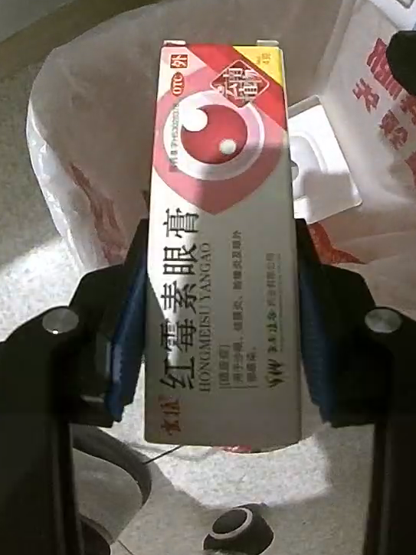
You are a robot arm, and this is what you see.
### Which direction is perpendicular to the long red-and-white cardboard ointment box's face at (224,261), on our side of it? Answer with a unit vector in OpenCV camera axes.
[-0.03, -0.16, -0.99]

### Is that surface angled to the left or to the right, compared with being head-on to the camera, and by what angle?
0°

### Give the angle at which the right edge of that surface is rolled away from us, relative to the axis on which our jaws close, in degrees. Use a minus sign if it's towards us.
-1

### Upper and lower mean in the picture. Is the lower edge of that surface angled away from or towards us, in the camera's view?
Towards us

